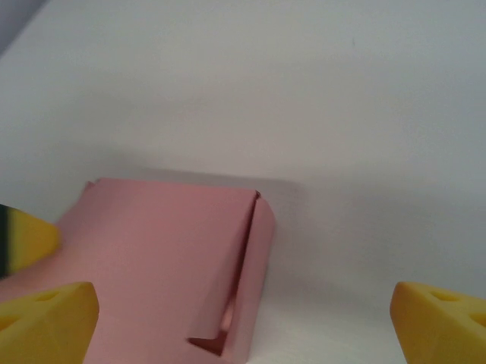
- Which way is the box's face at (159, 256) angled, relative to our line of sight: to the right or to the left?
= left
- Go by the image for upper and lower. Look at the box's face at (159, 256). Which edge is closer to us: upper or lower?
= lower
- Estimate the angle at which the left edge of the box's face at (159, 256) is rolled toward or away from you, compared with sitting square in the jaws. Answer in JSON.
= {"direction": "away", "degrees": 15}
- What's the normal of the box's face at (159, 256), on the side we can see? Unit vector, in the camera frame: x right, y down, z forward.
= x=-0.27, y=-0.59, z=-0.76
